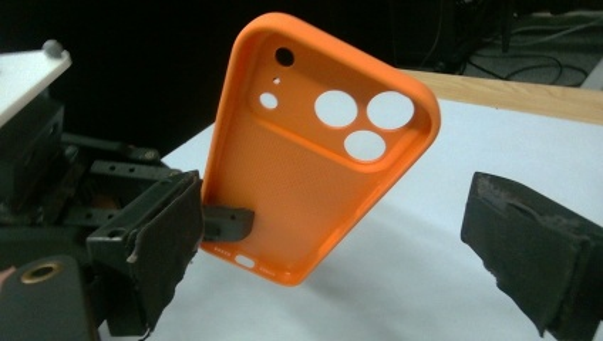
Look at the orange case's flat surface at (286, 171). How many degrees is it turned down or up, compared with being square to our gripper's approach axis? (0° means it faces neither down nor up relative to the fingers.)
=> down by 22°
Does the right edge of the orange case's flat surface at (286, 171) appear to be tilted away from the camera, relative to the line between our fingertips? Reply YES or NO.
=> NO
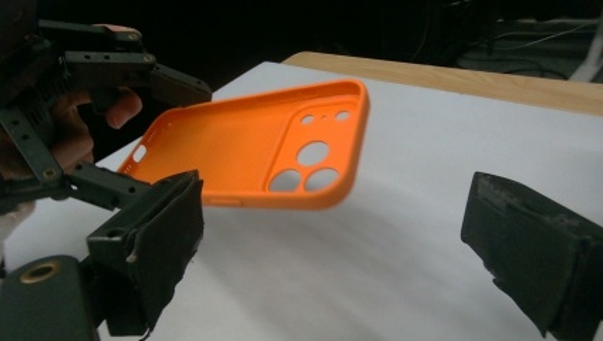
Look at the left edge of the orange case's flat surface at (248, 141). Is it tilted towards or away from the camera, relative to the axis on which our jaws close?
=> away
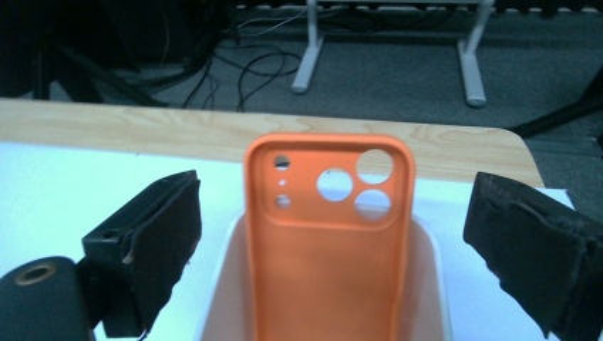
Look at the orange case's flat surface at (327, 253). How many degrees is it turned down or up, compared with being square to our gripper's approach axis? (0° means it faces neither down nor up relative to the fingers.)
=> up by 6°
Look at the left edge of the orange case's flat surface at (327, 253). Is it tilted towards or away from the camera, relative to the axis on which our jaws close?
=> away
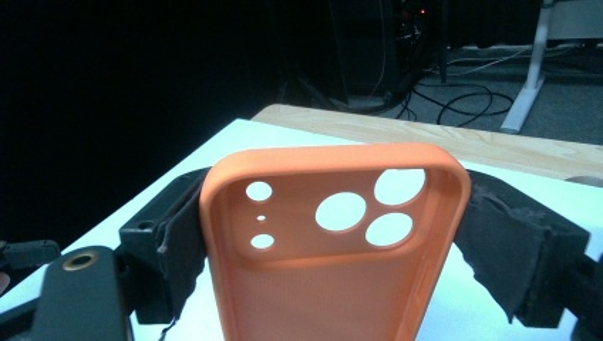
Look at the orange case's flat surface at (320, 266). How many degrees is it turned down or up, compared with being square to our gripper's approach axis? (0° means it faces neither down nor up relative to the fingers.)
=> down by 6°
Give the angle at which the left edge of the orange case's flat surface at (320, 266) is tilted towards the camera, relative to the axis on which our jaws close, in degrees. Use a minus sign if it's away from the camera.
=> 4
